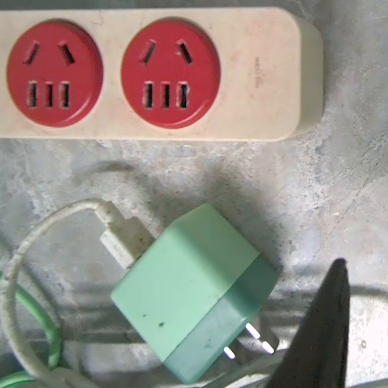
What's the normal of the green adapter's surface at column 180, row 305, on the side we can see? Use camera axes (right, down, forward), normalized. [-0.55, 0.19, -0.81]
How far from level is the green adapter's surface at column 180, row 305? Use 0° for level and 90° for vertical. 2 degrees
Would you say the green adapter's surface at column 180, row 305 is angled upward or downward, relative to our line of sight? Down
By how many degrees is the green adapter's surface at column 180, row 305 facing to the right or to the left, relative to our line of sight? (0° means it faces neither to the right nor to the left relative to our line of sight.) 36 degrees left
